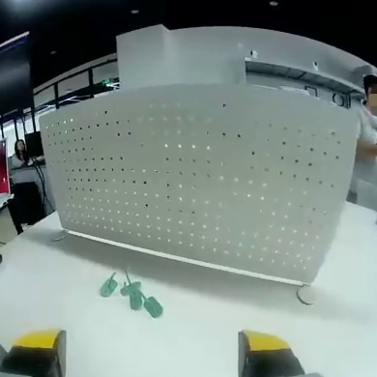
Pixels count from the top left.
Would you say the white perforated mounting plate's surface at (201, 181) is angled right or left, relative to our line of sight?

Left.

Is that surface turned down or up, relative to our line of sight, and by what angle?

16 degrees down.

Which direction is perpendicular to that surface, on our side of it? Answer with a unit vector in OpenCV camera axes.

x=-0.27, y=0.31, z=-0.91

